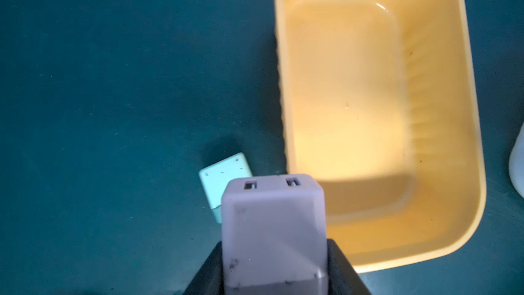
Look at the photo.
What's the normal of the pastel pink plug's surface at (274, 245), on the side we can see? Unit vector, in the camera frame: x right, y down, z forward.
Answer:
[0.03, 0.06, -1.00]
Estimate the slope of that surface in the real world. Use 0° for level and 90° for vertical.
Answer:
3°
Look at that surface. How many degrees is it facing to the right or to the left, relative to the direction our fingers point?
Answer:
7° to the right
